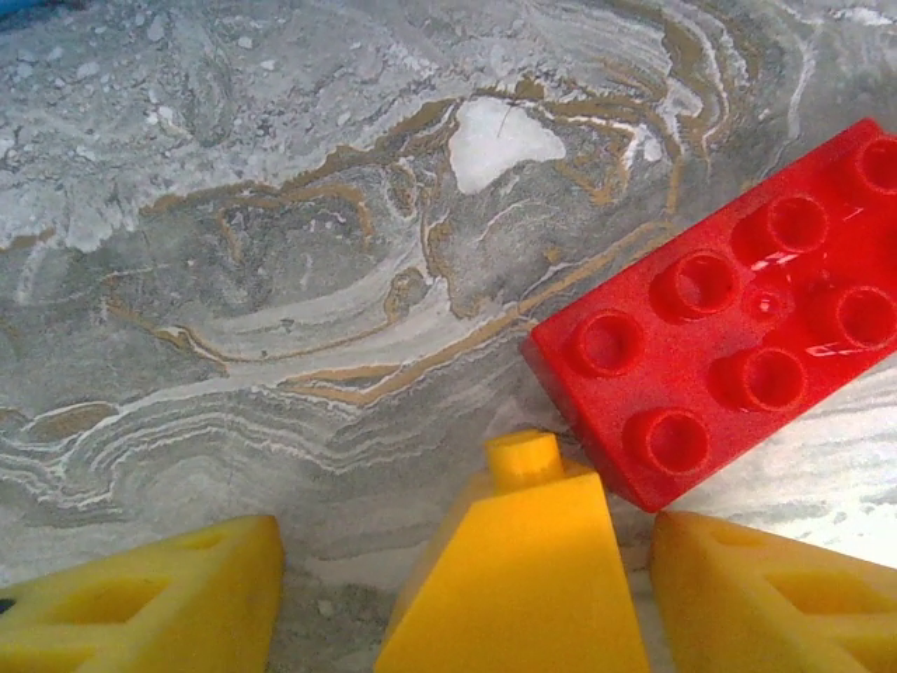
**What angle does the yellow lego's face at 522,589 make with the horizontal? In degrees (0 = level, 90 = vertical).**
2°.

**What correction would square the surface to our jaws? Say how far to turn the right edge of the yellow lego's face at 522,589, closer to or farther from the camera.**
Turn it 2° farther from the camera.

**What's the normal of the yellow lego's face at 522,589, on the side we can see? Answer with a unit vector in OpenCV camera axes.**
(-0.06, -0.14, -0.99)

